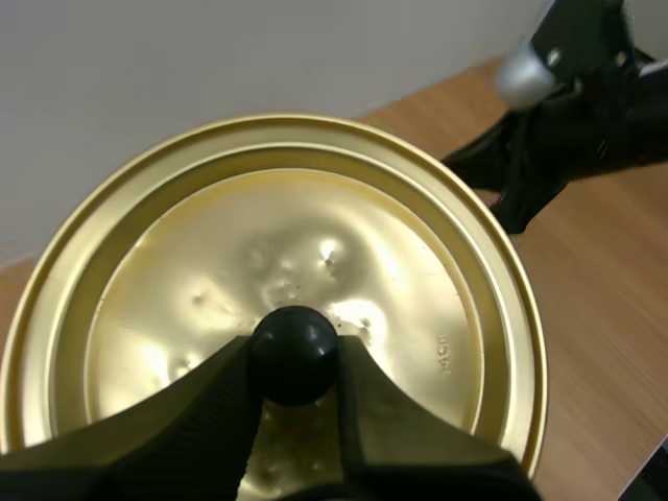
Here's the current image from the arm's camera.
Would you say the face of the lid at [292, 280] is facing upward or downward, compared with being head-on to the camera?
up

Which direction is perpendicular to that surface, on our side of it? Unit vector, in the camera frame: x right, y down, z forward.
[0.08, -0.24, -0.97]

